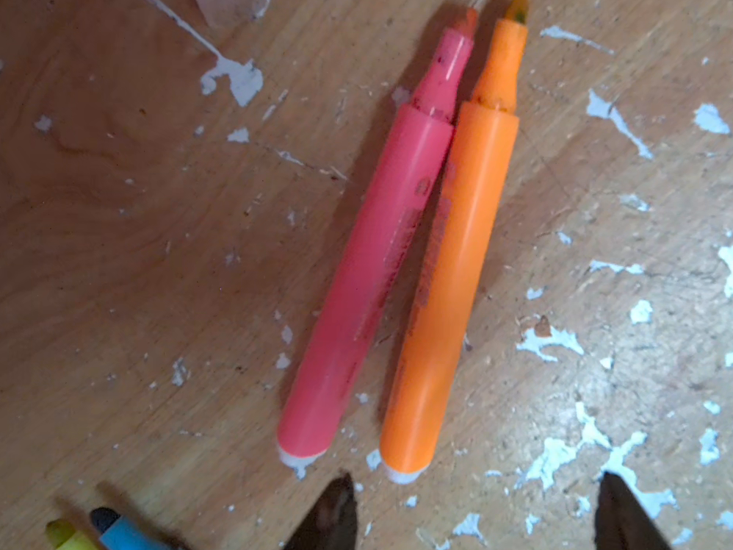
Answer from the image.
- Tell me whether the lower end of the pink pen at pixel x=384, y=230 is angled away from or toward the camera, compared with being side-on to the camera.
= Away.
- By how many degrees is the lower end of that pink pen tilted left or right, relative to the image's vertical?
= 22 degrees left.
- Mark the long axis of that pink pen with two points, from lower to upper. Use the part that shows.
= x=290, y=466 and x=472, y=10
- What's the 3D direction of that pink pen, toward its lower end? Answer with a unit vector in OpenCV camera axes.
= [-0.35, 0.86, 0.37]
